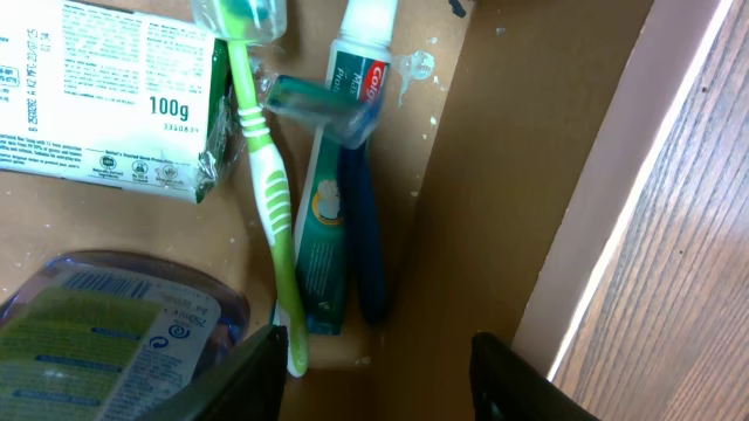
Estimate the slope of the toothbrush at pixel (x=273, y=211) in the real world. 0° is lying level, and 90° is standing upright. 0 degrees
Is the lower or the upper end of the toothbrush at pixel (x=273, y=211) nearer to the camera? the upper end
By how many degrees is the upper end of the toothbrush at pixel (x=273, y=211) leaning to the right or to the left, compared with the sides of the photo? 11 degrees to the left
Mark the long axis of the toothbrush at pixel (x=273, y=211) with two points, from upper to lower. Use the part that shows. (x=239, y=40) and (x=306, y=374)
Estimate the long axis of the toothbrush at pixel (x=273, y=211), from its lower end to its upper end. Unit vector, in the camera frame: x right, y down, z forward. [-0.08, -0.92, -0.38]
